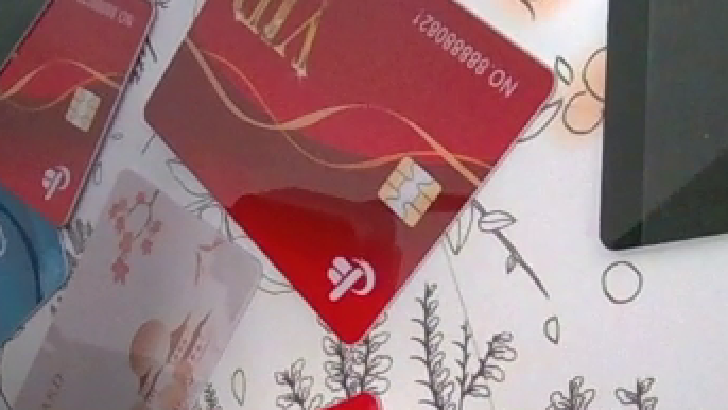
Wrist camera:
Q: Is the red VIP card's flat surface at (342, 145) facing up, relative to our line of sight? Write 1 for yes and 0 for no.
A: 1
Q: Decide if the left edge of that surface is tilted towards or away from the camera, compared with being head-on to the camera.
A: away
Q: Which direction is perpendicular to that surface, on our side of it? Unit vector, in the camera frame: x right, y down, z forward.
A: [-0.57, -0.32, -0.75]
